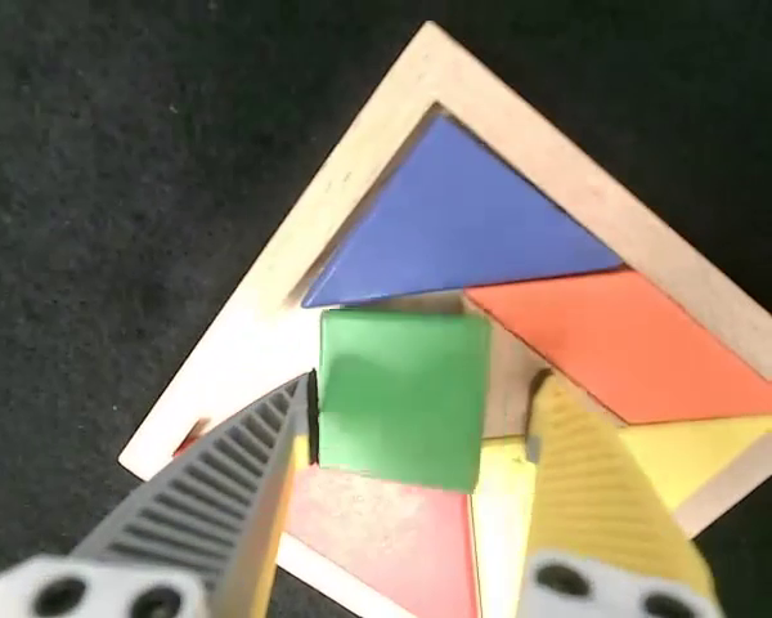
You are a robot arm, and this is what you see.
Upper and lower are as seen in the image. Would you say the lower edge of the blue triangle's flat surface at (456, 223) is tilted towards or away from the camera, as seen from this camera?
Away from the camera
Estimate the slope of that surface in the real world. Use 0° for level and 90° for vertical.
3 degrees
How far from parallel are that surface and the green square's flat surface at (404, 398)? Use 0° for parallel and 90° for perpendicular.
10 degrees
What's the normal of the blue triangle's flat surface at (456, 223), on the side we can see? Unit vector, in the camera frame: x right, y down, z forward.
(-0.03, 0.33, -0.94)
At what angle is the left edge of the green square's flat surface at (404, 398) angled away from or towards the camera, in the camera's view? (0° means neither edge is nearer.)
4 degrees away from the camera
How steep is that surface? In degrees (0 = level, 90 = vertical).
7 degrees
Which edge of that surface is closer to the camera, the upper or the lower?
The upper edge
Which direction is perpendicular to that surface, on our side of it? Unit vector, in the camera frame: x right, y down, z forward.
(-0.09, 0.18, -0.98)
